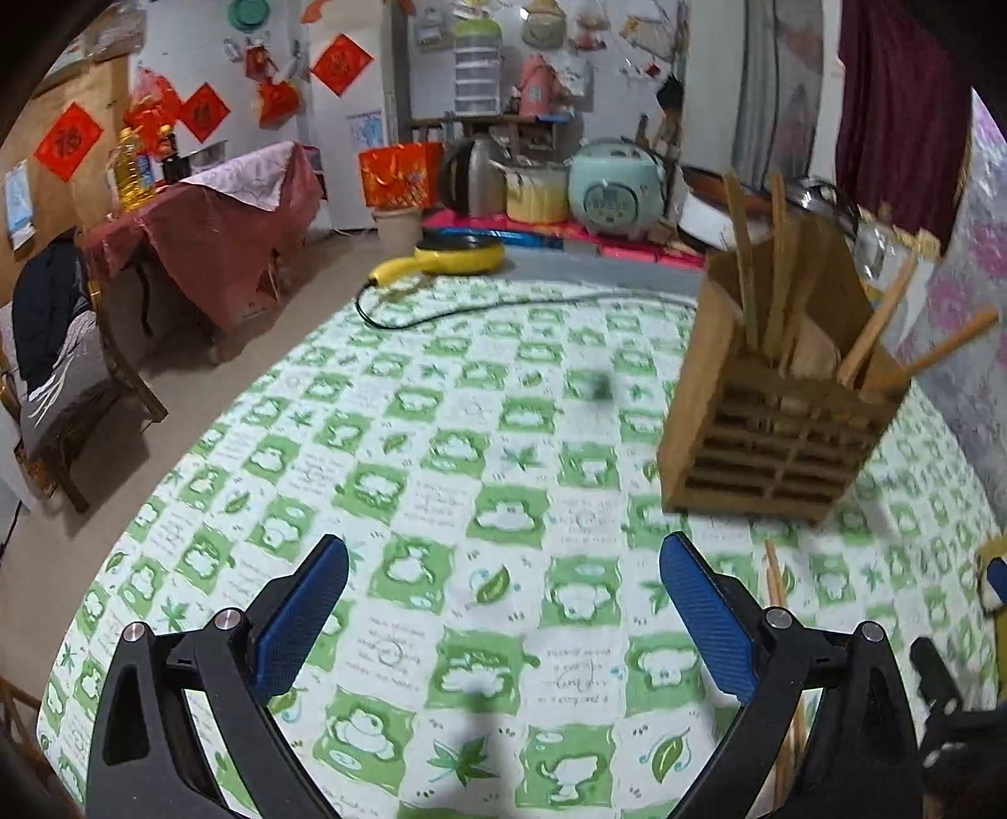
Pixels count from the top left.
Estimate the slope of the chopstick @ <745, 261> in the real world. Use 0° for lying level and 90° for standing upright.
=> 64°
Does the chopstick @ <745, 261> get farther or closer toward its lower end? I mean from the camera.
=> Farther
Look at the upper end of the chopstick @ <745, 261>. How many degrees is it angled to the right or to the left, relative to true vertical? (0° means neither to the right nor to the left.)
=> 20° left
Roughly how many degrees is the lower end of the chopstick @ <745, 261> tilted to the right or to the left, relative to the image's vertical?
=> 7° right
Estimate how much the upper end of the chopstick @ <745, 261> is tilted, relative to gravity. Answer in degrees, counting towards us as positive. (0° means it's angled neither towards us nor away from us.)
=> 17
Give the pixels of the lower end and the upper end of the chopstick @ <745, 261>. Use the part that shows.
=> <751, 351> and <729, 171>
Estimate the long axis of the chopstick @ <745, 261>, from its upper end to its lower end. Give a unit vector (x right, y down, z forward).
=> [0.41, 0.70, 0.59]
